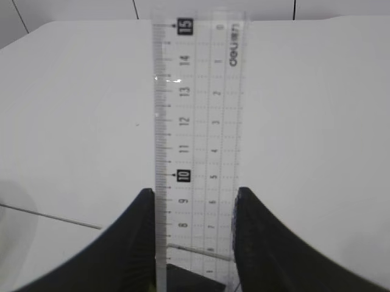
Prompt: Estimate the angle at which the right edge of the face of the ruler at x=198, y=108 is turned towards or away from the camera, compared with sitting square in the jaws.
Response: towards by 1 degree

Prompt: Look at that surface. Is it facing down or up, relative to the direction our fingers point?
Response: up

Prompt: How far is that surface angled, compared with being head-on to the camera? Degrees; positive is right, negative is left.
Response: 1

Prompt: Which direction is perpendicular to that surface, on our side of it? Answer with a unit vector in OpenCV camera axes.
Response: [0.00, 0.25, -0.97]

